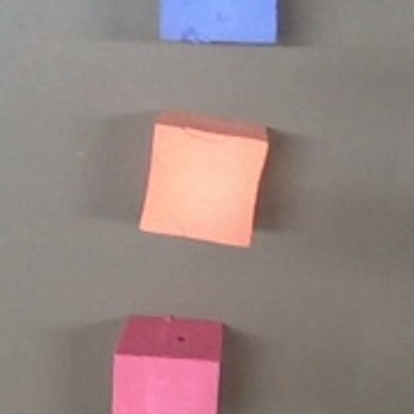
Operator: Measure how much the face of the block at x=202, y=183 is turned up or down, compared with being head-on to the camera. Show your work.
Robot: Normal (right, down, forward): x=-0.04, y=0.22, z=-0.97
Result: down by 12 degrees
